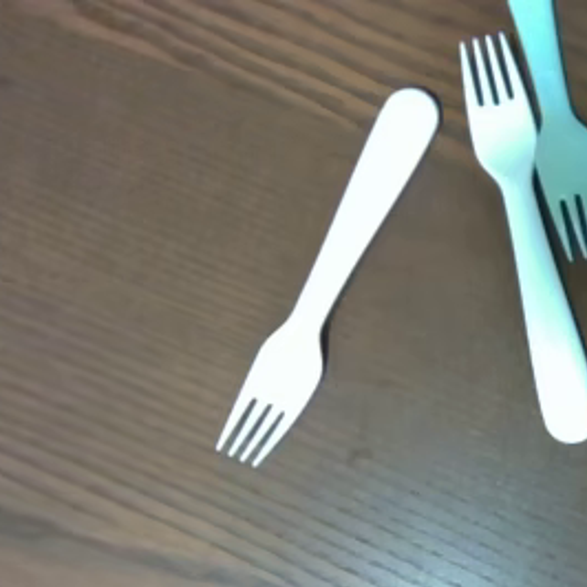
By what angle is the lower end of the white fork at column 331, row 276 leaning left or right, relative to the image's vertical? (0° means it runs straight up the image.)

26 deg left

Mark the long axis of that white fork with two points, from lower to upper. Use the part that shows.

column 242, row 461 and column 422, row 91

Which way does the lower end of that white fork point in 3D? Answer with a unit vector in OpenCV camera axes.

[-0.43, 0.90, 0.01]

